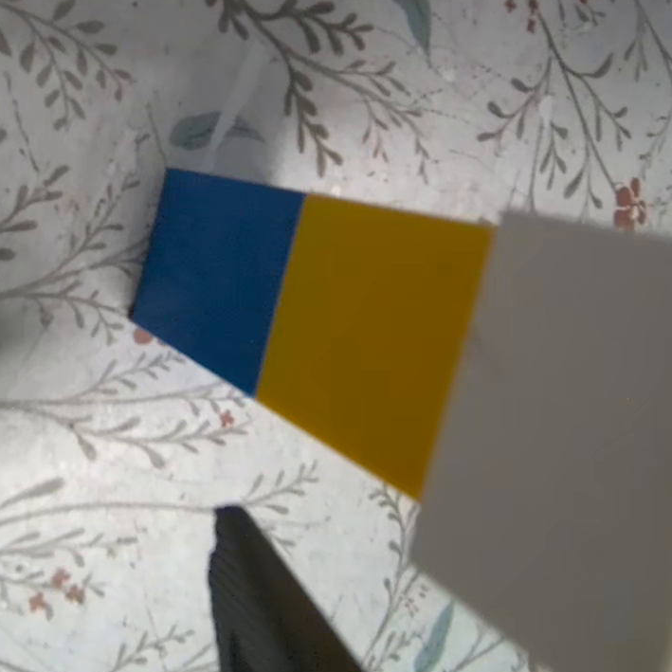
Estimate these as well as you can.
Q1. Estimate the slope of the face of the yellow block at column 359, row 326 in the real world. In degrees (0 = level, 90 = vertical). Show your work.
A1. Normal (right, down, forward): [-0.63, -0.05, -0.77]
Up: [0.72, 0.28, -0.63]
Result: 89 degrees

